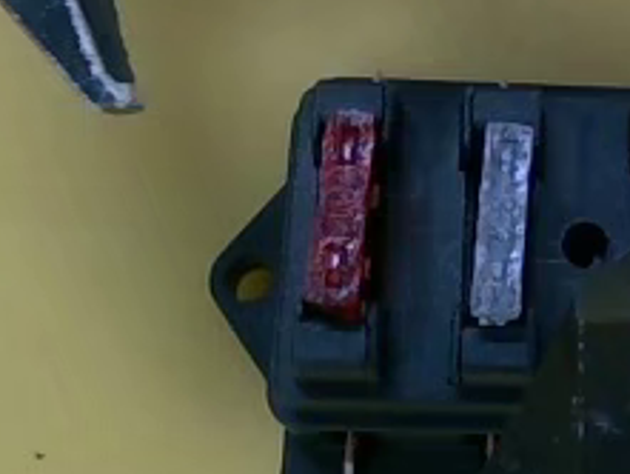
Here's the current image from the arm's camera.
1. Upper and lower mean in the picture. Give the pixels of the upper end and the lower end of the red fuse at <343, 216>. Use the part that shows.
<355, 110> and <331, 322>
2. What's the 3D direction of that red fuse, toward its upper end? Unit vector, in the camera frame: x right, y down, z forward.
[0.11, -0.95, 0.29]
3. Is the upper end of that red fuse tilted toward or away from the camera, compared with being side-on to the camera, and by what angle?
18° away from the camera
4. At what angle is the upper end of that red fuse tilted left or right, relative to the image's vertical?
6° right
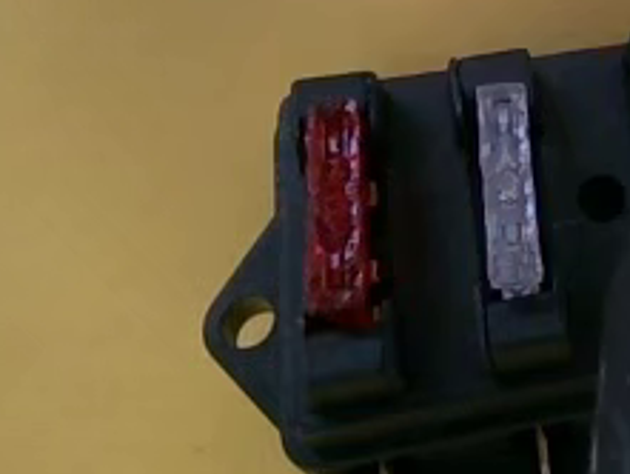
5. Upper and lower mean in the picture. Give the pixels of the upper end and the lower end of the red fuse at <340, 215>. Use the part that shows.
<337, 102> and <343, 332>
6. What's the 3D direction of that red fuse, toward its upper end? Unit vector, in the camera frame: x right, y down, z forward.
[-0.04, -0.87, 0.49]
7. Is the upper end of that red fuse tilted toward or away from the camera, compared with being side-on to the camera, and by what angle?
30° away from the camera
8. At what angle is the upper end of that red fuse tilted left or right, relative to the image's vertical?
2° left
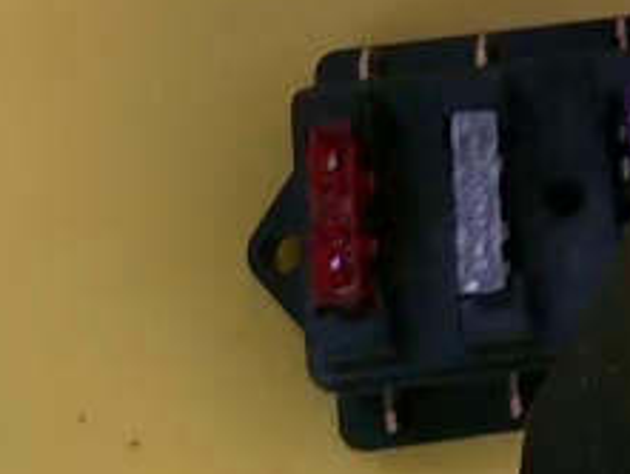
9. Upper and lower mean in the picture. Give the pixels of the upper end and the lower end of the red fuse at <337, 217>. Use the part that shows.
<332, 123> and <343, 312>
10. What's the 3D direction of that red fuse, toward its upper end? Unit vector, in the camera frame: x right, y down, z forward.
[-0.07, -0.98, 0.20]
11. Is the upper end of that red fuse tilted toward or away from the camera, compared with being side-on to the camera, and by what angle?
12° away from the camera
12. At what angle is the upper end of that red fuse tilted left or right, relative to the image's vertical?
4° left
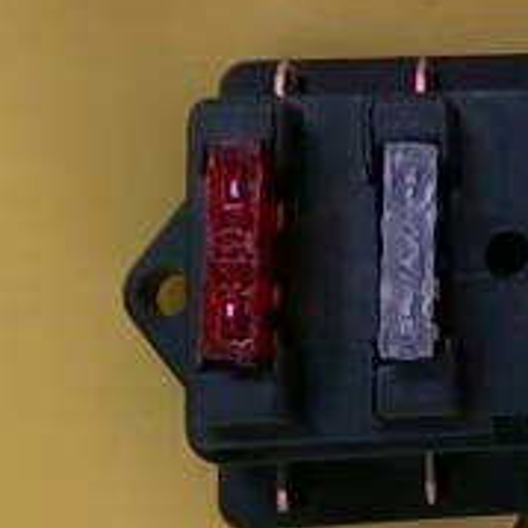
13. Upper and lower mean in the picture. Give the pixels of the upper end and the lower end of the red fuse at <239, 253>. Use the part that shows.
<242, 139> and <236, 367>
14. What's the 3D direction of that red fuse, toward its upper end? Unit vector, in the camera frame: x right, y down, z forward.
[0.01, -0.99, 0.15]
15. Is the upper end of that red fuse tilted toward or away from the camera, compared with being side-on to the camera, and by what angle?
9° away from the camera
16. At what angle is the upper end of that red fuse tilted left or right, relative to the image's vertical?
1° right
